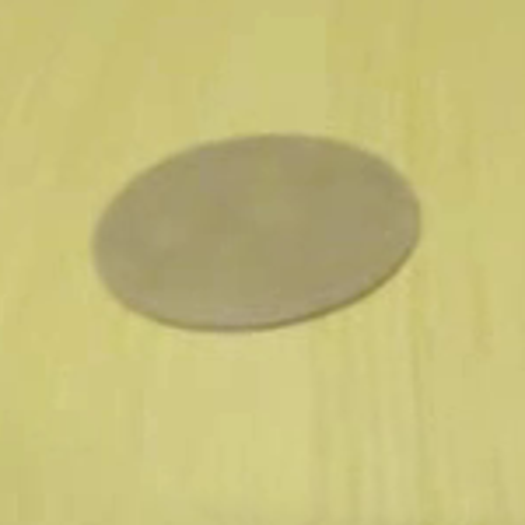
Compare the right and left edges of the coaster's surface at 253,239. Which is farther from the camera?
Left.
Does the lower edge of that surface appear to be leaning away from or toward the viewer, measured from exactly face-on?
Toward.
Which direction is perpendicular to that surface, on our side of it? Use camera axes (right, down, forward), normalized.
(-0.12, -0.74, -0.66)
